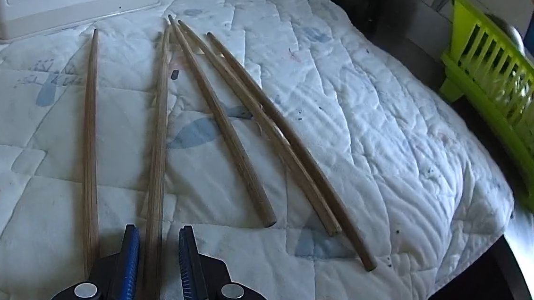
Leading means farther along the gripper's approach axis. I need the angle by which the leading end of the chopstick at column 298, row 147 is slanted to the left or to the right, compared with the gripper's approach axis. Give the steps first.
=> Ends: upper column 207, row 34; lower column 371, row 271
Axis, lower to upper (right, down, forward): (-0.49, -0.74, 0.47)
Fingers: (-0.36, -0.23, 0.91)
Result: to the left by 20 degrees
